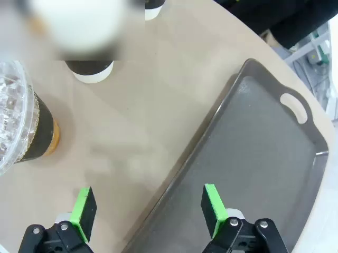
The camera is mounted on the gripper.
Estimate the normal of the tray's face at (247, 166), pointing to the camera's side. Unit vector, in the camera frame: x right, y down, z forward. (0.26, -0.18, -0.95)
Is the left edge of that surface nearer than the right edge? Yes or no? Yes
